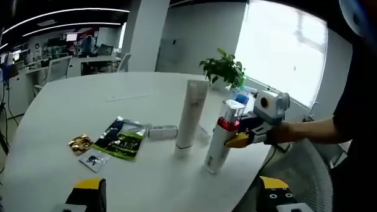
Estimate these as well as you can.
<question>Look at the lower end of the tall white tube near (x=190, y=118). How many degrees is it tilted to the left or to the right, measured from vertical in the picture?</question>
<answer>left by 14 deg</answer>
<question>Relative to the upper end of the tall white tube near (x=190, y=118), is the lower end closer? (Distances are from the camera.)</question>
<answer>no</answer>
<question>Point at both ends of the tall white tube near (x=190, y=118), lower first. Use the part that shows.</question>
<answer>(x=180, y=157) and (x=200, y=79)</answer>
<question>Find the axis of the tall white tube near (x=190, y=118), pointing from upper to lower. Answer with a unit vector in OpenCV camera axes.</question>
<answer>x=-0.21, y=0.91, z=0.36</answer>
